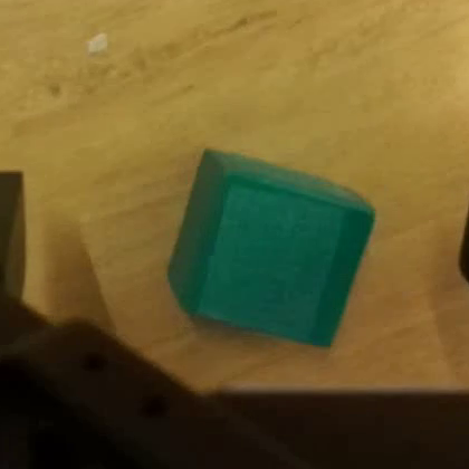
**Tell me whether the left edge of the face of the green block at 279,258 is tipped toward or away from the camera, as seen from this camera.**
toward

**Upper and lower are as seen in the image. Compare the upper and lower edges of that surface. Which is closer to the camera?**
upper

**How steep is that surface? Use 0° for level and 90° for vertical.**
4 deg

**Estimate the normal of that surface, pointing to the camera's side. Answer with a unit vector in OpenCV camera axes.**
(0.19, 0.28, -0.94)

